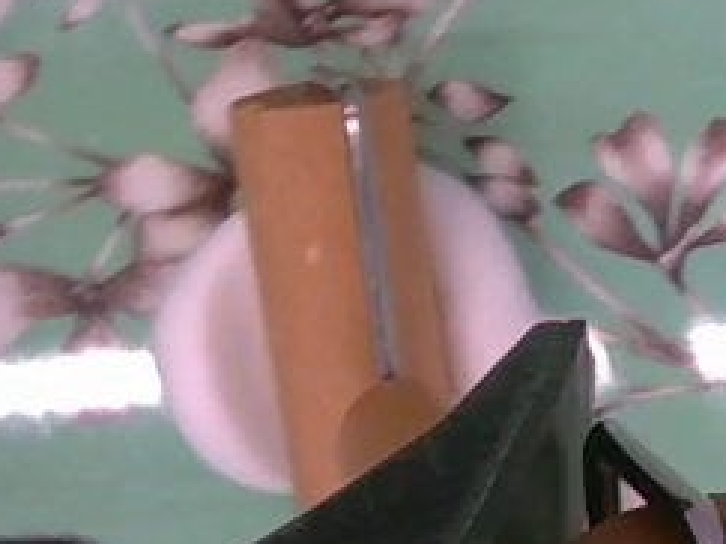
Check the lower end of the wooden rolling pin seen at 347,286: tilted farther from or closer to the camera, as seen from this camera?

Farther.

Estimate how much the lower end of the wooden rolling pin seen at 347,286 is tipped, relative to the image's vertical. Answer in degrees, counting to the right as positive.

8

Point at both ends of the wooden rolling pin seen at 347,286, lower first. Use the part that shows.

375,493 and 320,82

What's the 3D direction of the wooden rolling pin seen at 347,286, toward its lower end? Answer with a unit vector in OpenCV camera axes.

(0.13, 0.95, 0.29)

